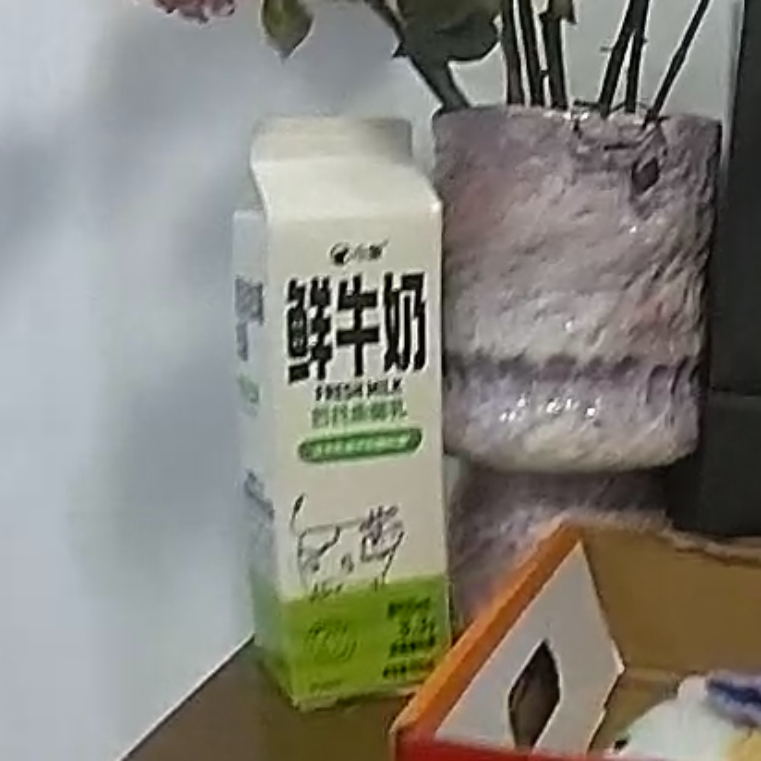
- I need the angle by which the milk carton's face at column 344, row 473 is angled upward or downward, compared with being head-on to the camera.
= downward by 12 deg
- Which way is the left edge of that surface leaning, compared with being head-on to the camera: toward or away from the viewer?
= toward the viewer
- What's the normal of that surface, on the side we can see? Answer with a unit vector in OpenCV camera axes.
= [0.28, 0.14, -0.95]
